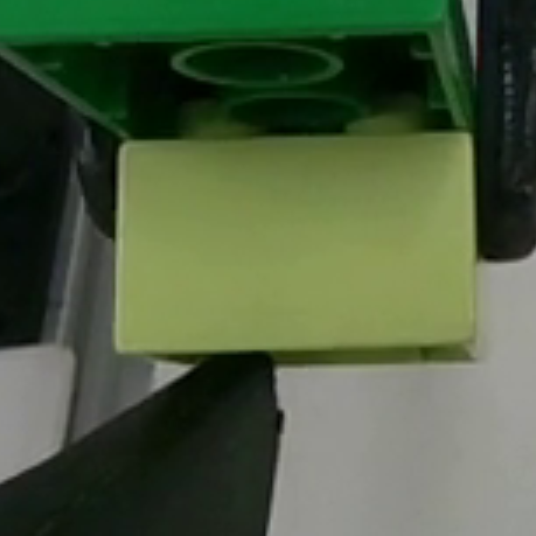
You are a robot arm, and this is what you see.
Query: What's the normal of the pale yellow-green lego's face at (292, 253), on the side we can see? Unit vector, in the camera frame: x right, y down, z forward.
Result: (-0.24, 0.01, -0.97)
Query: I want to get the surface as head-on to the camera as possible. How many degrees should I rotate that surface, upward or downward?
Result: 0 deg
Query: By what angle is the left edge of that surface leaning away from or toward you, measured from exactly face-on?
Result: Away from me by 13 deg
